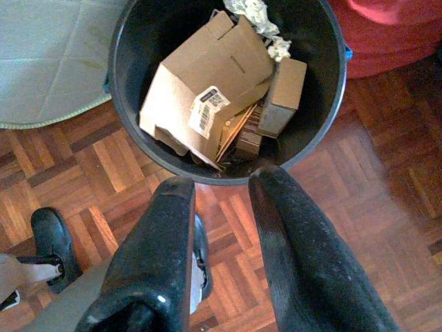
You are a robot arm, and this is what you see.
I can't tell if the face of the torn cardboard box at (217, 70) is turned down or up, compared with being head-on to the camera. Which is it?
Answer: down
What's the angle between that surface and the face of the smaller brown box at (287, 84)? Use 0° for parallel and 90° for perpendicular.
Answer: 58°
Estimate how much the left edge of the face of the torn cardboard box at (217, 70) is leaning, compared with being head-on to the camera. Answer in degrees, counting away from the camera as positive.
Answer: -2
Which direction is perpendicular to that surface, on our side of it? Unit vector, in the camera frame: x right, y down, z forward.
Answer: (0.04, 0.74, -0.67)
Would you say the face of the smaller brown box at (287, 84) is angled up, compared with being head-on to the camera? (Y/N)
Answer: Y
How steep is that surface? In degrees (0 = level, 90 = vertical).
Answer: 11°
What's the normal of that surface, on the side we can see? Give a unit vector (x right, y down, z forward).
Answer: (-0.05, -0.18, -0.98)
